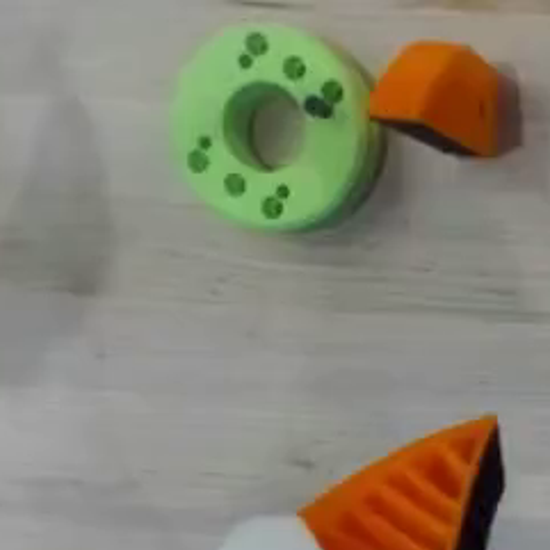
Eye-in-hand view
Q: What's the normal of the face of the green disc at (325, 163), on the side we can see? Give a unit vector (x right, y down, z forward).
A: [-0.50, 0.01, -0.87]
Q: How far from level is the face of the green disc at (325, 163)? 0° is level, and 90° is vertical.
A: 0°
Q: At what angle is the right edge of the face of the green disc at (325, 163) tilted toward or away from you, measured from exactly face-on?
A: toward me by 27°
